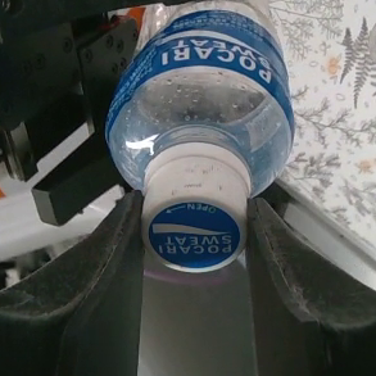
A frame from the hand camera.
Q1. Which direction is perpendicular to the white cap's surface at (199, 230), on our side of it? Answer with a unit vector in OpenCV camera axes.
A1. x=-0.05, y=0.49, z=-0.87

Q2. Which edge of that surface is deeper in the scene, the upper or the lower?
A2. The lower edge.

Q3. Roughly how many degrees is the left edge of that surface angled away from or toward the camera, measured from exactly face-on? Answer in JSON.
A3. {"direction": "away", "degrees": 2}

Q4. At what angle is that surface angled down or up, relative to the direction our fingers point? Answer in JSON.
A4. {"direction": "up", "degrees": 26}

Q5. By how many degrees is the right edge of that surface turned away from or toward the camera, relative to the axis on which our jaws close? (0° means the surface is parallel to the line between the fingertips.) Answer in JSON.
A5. {"direction": "toward", "degrees": 1}

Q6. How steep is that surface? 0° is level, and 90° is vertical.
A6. 55 deg.

